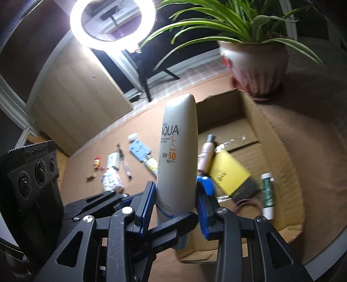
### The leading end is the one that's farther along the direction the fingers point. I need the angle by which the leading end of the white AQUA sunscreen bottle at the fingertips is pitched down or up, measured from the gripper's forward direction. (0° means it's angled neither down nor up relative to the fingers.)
up by 71 degrees

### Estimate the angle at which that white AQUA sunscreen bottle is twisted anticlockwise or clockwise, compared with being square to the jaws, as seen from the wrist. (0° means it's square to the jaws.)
clockwise by 4 degrees

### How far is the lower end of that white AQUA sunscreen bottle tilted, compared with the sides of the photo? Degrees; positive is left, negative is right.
4

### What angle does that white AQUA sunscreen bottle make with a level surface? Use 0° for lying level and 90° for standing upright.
24 degrees

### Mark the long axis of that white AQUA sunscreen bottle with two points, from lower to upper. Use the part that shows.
<172, 226> and <181, 93>

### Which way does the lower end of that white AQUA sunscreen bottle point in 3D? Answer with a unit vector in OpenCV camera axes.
(-0.07, 0.99, -0.14)

